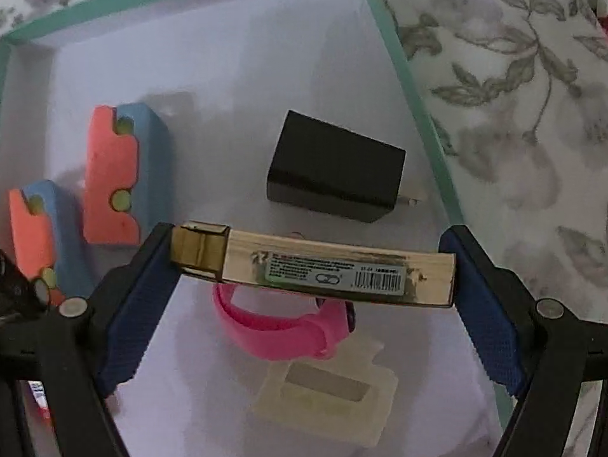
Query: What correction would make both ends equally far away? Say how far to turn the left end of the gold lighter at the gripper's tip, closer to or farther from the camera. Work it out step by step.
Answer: Ends: left [170, 241]; right [454, 283]
Axis, right to left (right, down, forward): (-0.99, -0.15, 0.09)
Result: Turn it 4° closer to the camera.
